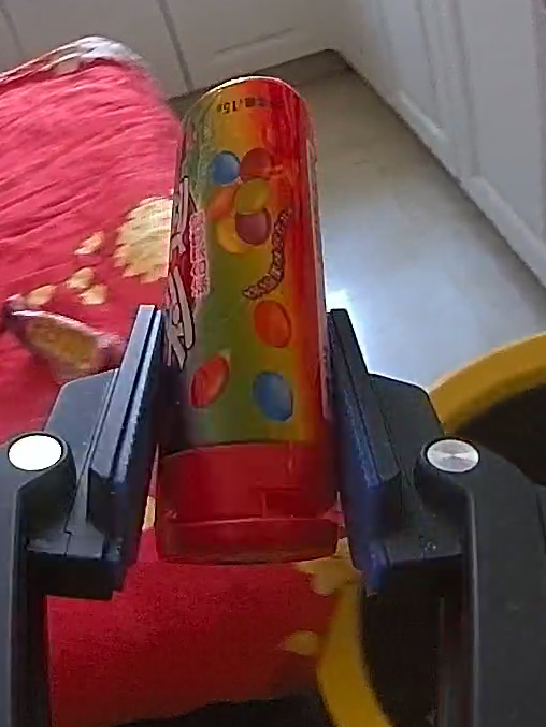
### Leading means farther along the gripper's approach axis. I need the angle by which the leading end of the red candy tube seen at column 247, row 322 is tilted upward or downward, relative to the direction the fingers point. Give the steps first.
Ends: upper column 248, row 76; lower column 246, row 564
Axis, lower to upper (right, down, forward): (-0.01, -0.94, 0.33)
Fingers: (-0.04, -0.53, 0.85)
Result: up by 39 degrees

